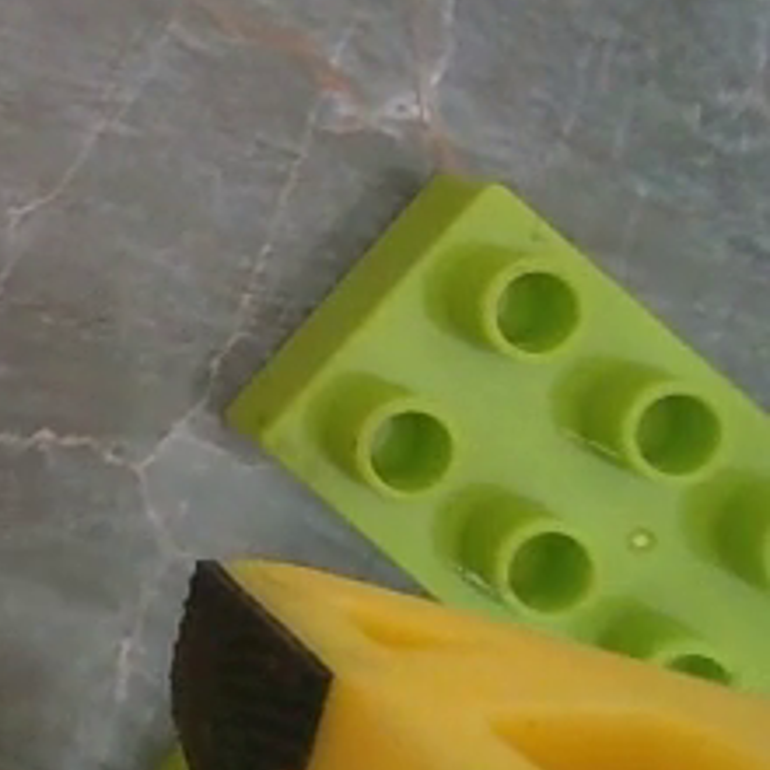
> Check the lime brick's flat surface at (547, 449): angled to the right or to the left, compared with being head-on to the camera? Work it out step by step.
Normal (right, down, forward): [0.44, 0.22, -0.87]
Result: Right.
